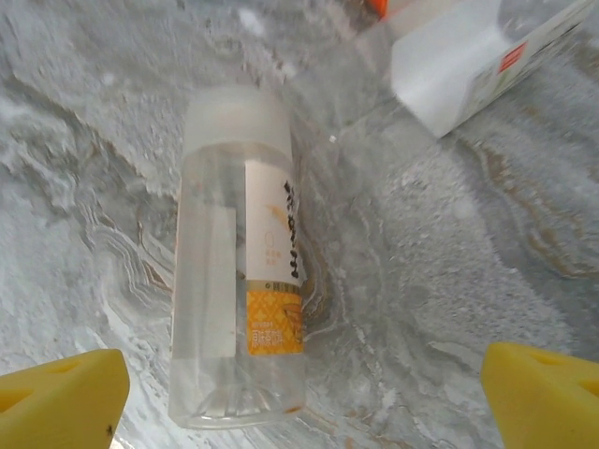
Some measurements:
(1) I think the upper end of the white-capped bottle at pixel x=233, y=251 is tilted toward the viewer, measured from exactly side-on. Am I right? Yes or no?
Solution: no
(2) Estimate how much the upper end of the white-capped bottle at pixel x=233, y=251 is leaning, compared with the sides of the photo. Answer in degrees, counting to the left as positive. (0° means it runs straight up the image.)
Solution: -1
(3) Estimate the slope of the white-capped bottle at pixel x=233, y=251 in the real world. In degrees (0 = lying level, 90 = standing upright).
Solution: 2°
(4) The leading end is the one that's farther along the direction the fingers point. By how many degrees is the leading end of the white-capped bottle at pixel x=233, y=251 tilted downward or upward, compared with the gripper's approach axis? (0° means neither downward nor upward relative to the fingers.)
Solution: 43° upward
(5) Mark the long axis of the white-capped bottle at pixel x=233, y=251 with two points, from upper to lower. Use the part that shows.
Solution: x=236, y=86 and x=231, y=427
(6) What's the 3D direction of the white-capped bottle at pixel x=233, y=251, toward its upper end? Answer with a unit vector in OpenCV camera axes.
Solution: (-0.05, -0.93, 0.37)
